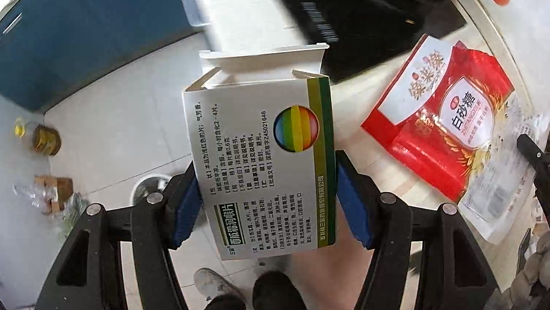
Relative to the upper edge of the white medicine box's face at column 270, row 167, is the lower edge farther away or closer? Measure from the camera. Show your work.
Normal (right, down, forward): x=0.12, y=0.28, z=-0.95
Result: farther away
